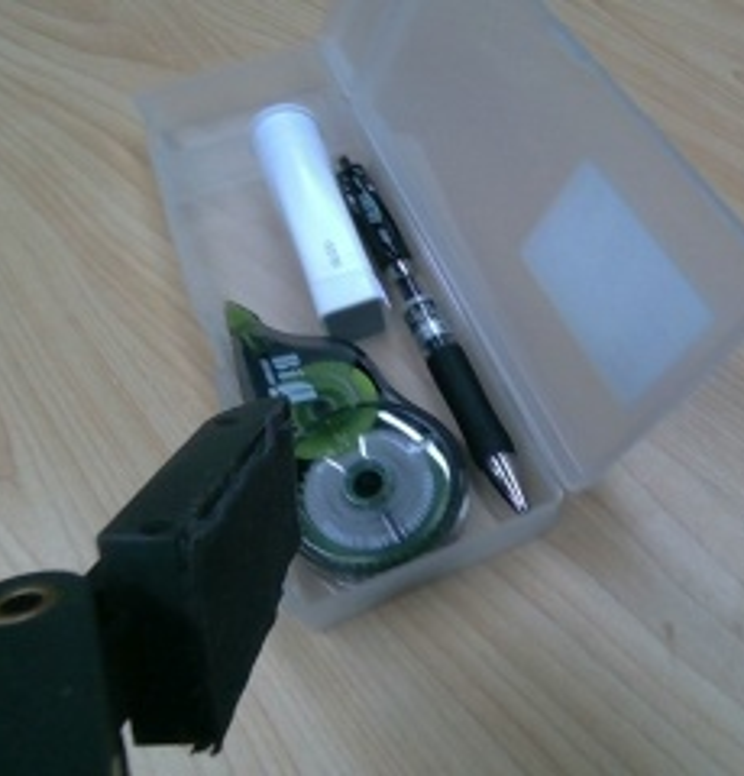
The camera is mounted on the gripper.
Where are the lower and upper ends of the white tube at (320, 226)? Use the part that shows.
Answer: (364, 337) and (272, 105)
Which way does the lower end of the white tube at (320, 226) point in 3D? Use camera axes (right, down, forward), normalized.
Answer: [0.31, 0.80, -0.52]
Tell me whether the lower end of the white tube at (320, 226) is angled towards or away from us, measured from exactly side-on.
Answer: Towards.
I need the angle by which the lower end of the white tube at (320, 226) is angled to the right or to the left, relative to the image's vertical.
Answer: 22 deg right.
